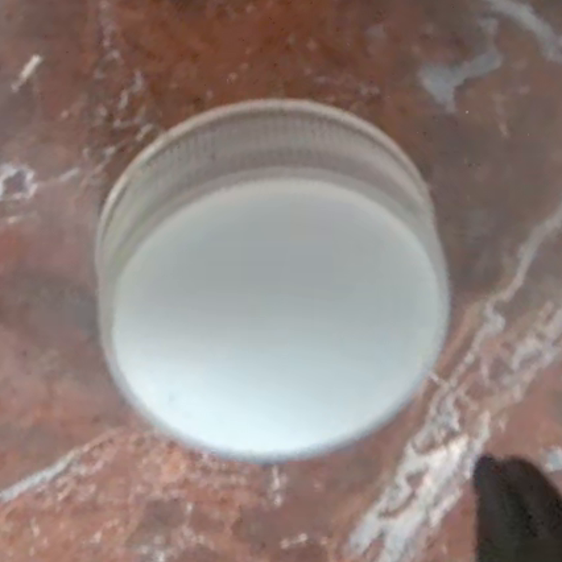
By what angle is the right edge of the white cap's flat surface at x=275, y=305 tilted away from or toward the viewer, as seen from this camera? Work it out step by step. Normal (right, down, forward): (0.09, 0.61, -0.78)
Result: Away by 7 degrees
